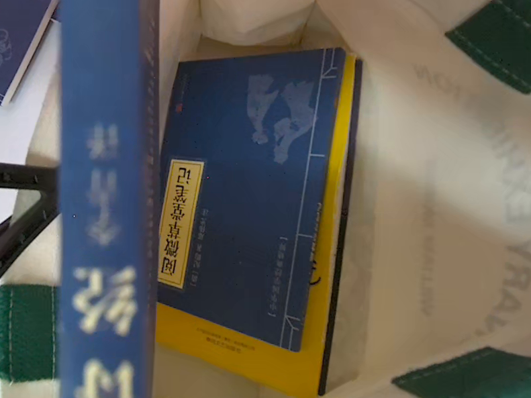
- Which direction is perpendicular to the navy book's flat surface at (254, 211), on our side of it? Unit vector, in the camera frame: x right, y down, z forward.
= (-0.16, -0.11, -0.98)
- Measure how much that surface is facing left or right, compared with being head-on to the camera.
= left by 11°
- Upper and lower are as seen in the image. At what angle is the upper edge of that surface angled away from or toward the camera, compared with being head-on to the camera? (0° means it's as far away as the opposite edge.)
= away from the camera by 5°
